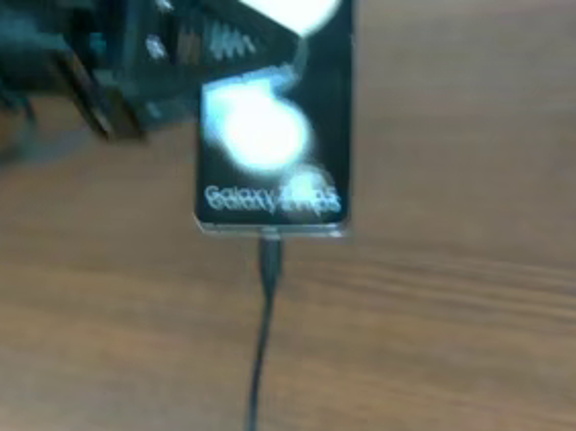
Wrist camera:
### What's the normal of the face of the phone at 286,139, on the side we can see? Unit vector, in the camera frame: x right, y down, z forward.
x=0.05, y=-0.27, z=-0.96

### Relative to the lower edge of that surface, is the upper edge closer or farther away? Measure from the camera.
farther away

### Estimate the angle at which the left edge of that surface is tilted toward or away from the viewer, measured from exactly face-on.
3° toward

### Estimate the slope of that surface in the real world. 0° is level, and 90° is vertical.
32°

